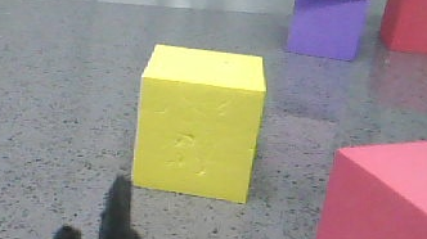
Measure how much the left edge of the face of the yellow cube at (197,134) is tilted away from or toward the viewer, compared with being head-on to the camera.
5° away.

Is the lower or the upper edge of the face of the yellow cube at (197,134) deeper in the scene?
Lower.

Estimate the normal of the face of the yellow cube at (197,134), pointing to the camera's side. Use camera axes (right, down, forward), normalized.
[-0.05, 0.36, -0.93]

